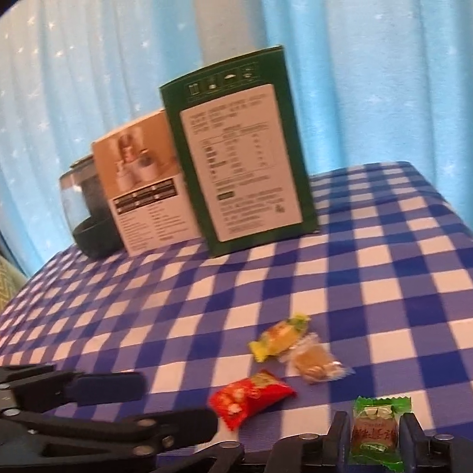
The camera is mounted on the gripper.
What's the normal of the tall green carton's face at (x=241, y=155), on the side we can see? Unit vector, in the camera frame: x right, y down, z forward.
[-0.16, 0.41, -0.90]
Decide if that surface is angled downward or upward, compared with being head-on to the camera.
Down
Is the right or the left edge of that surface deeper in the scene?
Left
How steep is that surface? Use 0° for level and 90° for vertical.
88 degrees
